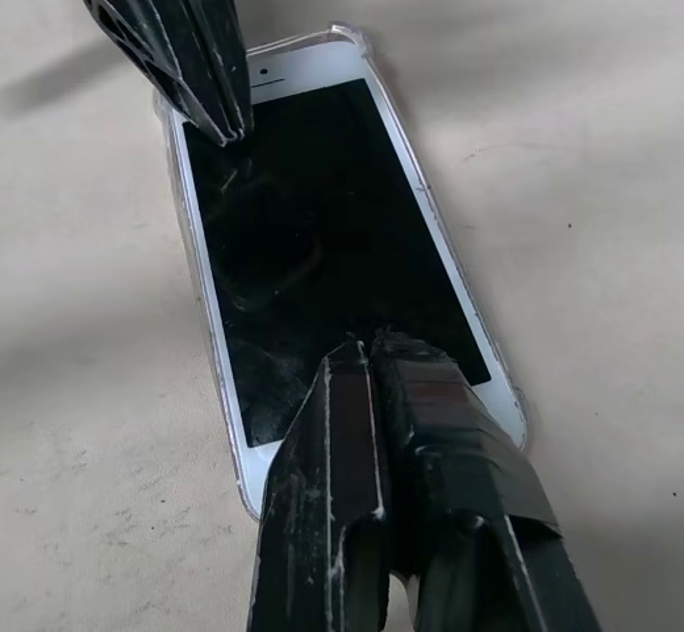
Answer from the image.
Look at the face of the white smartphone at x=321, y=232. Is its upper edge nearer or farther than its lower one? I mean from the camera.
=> farther
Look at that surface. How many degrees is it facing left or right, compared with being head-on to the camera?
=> left by 3°
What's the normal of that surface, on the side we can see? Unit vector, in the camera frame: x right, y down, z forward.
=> [0.00, -0.33, -0.94]
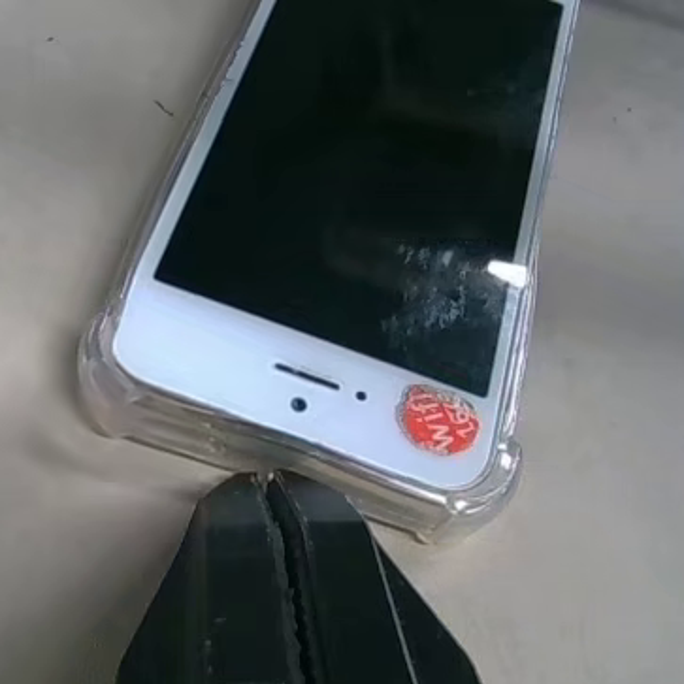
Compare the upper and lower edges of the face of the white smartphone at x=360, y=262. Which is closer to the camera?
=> lower
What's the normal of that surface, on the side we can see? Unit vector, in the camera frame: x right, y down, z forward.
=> [0.31, -0.52, -0.80]
